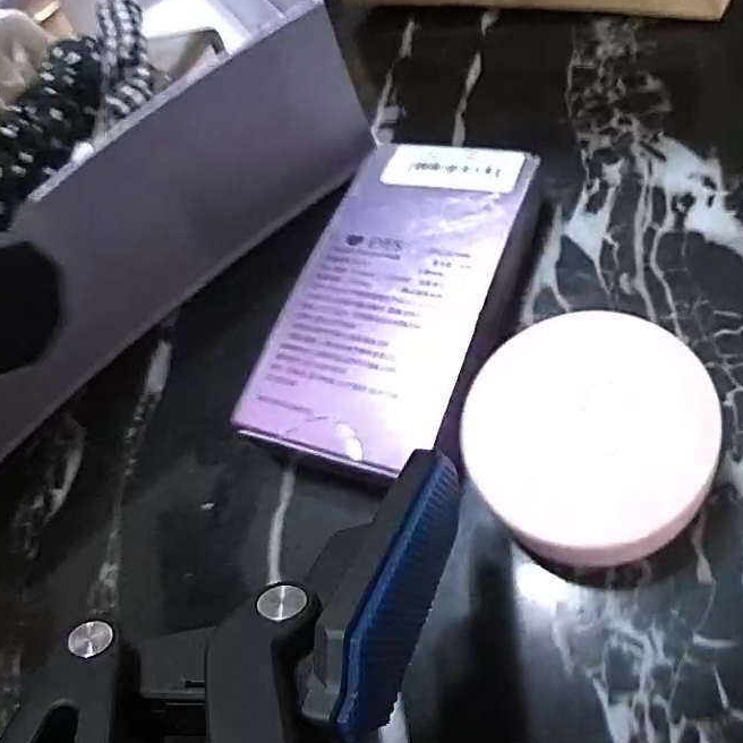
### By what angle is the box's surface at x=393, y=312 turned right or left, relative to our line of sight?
left by 22°

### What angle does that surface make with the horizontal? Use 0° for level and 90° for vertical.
1°

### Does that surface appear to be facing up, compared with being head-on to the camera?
yes

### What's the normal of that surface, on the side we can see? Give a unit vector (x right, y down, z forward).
x=-0.35, y=-0.47, z=-0.81

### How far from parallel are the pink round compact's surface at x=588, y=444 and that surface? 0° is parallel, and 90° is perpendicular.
2°

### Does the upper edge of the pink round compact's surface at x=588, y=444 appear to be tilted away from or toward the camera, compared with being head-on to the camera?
away

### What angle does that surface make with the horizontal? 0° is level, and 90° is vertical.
2°

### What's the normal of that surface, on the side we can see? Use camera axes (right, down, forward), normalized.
x=-0.34, y=-0.44, z=-0.83

